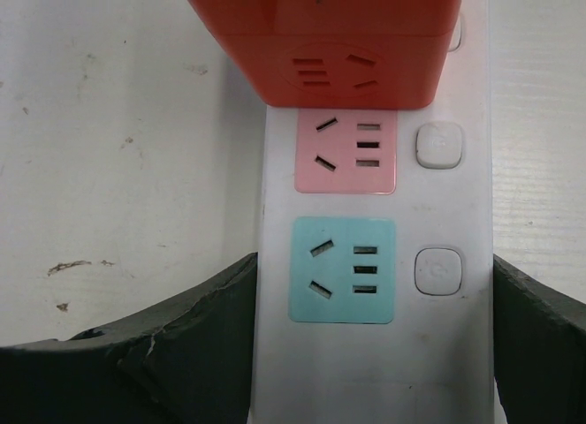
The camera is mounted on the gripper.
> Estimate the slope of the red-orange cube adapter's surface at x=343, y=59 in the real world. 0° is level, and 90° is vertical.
84°.
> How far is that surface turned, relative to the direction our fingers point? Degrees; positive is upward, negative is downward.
-27
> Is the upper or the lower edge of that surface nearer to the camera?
Upper.
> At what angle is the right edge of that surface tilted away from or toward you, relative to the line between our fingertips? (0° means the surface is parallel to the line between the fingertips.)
Toward by 1°.
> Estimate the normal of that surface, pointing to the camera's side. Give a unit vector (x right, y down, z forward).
(-0.06, 0.97, -0.22)
